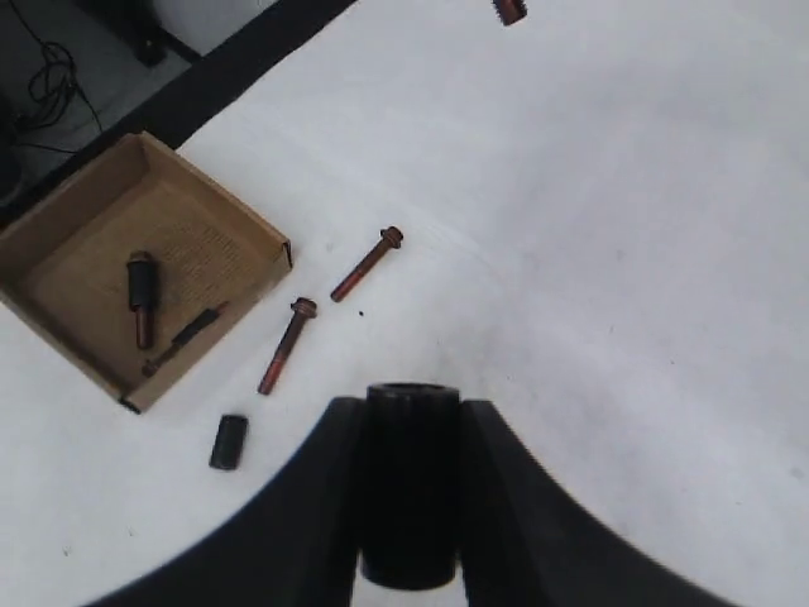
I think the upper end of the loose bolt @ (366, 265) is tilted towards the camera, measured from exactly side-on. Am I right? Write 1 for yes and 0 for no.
0
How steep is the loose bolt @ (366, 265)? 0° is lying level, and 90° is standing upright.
6°.
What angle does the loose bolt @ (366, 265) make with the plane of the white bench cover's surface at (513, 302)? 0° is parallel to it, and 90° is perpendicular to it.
6°.
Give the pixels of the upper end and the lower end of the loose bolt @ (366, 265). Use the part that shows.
(399, 229) and (333, 300)
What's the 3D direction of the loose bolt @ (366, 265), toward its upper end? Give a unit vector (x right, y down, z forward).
[0.65, -0.73, 0.21]
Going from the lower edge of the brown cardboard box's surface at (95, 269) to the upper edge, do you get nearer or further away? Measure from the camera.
Further away.
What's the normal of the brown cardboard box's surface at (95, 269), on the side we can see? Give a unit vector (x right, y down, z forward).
[0.04, -0.39, -0.92]
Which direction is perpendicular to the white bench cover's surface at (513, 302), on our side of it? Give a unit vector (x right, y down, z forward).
[0.03, -0.39, -0.92]
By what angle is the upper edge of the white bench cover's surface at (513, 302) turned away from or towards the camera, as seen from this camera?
Away by 24°.
